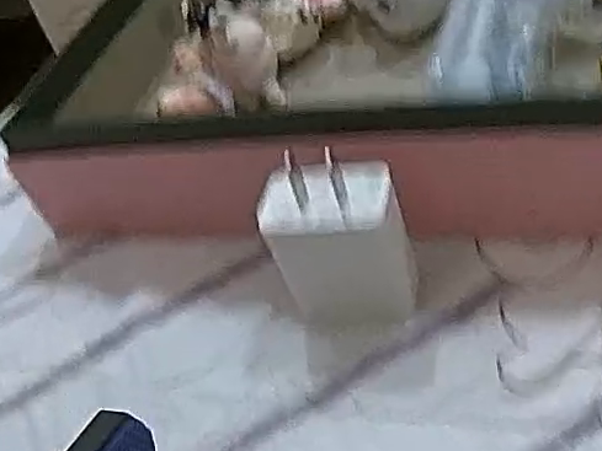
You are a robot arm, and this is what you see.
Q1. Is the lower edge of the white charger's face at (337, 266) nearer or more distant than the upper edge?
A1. more distant

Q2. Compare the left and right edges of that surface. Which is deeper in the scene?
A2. the left edge

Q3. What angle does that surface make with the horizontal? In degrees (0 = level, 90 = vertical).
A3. 86 degrees

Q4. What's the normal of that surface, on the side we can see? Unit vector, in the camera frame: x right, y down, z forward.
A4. x=-0.28, y=0.68, z=-0.67

